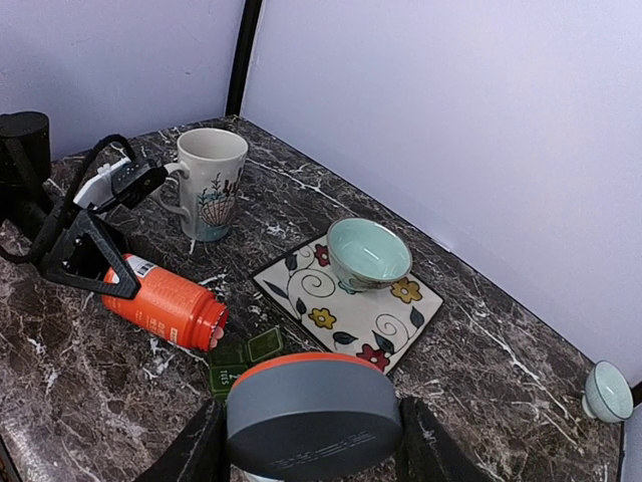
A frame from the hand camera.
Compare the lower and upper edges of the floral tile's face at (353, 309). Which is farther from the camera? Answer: Upper.
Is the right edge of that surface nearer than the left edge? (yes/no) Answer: No.
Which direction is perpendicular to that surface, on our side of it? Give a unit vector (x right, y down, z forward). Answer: x=0.27, y=-0.74, z=-0.62
